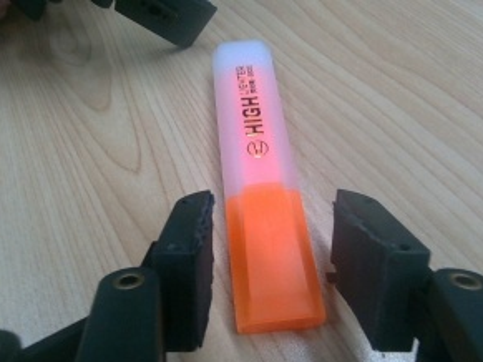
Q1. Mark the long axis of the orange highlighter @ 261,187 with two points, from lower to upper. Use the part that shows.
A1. 283,332 and 239,40

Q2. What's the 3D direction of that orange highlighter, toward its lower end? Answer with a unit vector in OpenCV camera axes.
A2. [0.10, 0.85, -0.52]

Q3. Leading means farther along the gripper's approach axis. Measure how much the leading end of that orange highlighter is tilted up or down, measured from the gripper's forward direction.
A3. 43 degrees up.

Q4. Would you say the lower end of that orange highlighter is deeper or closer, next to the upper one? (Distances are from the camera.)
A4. Closer.

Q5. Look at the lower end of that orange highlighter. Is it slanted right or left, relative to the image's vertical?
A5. Right.

